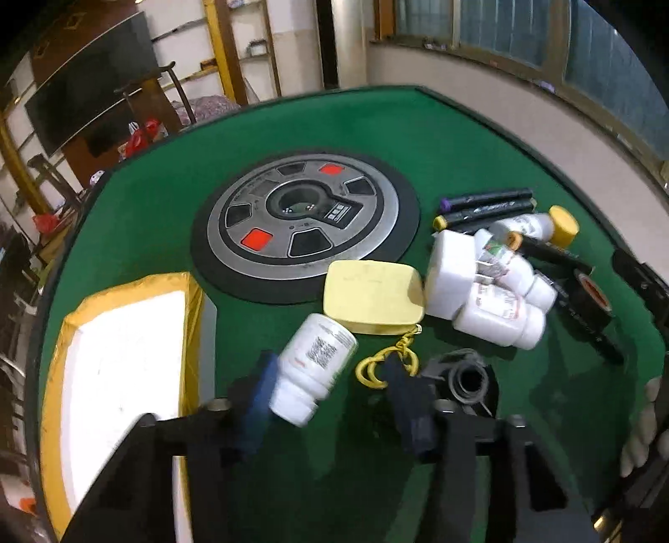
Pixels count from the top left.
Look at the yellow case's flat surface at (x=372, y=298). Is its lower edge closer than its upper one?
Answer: yes
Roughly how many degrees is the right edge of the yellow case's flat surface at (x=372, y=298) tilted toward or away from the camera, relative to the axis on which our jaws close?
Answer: toward by 2 degrees
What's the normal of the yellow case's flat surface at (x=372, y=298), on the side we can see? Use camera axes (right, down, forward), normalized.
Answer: x=0.00, y=-0.56, z=-0.83
